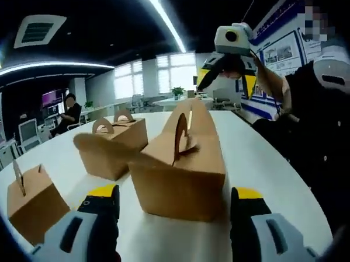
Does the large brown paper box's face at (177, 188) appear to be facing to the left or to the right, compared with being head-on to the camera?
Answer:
Left
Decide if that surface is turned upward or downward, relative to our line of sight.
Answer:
Down
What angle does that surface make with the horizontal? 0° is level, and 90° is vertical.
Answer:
89°
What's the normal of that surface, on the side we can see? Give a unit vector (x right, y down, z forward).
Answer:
x=-0.22, y=0.33, z=-0.92
